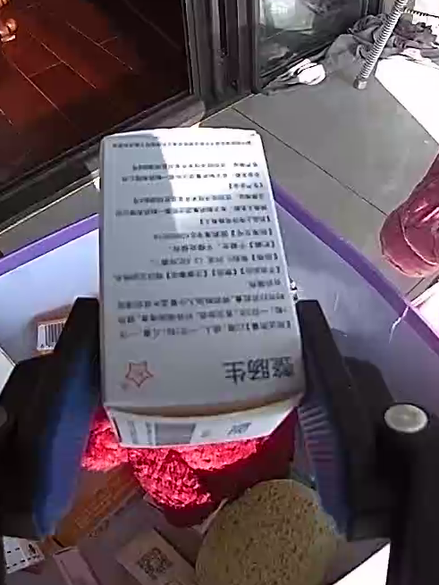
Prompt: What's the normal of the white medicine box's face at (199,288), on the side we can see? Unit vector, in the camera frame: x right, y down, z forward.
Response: (0.09, -0.40, -0.91)

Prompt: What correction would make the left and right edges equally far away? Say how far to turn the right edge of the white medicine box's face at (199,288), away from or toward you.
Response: turn it 4° toward me

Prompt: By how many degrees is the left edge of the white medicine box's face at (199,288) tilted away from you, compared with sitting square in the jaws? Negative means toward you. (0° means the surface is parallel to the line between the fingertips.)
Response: -3

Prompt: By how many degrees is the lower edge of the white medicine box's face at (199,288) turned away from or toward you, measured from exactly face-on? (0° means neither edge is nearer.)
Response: 24° toward

